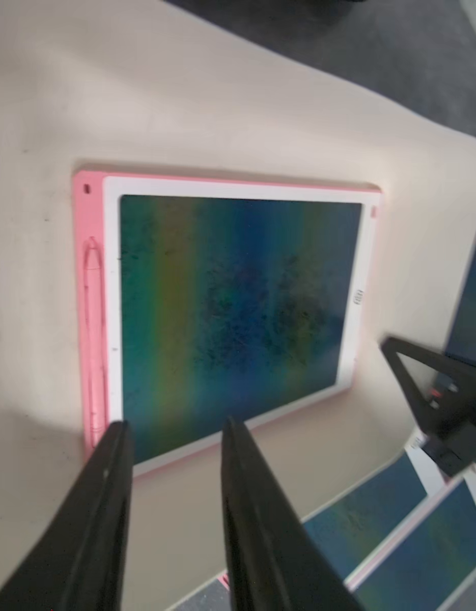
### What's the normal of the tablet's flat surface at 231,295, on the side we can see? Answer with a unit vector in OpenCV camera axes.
x=0.65, y=0.28, z=-0.71

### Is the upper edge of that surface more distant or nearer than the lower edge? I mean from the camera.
Nearer

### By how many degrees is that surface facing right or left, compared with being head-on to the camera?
41 degrees right

